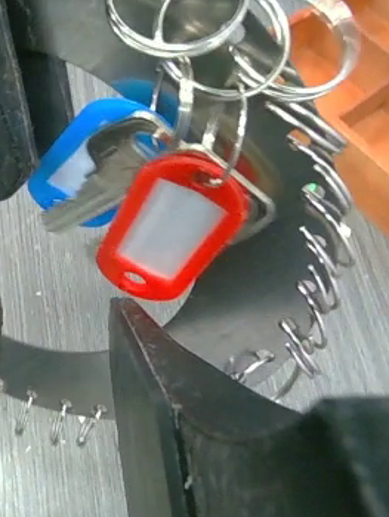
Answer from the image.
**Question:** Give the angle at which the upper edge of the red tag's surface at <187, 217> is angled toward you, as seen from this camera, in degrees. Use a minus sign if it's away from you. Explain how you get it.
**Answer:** Normal (right, down, forward): [-0.11, 0.45, -0.89]
Result: 23

